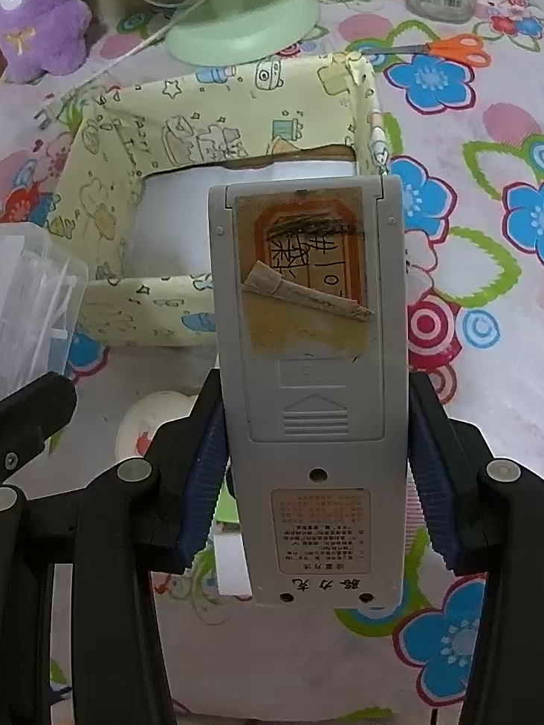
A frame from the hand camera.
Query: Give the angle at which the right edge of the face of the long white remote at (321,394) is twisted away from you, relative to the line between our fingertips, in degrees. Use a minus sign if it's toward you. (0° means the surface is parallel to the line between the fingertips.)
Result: -4
